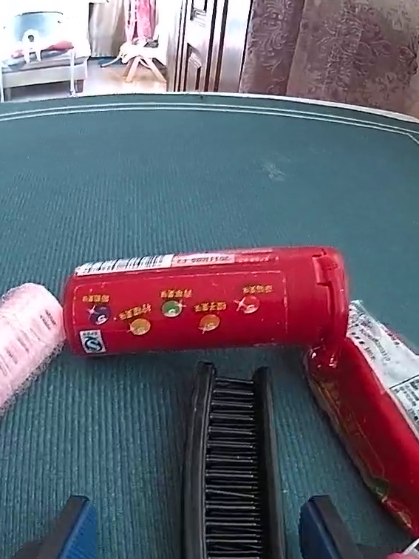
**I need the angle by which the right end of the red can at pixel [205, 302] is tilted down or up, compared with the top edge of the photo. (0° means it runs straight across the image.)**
Up by 4 degrees

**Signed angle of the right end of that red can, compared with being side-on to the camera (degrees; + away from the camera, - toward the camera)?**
-5

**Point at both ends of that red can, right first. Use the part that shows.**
[347, 295] and [63, 315]

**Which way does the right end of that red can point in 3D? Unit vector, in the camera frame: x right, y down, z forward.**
x=0.99, y=-0.08, z=-0.07

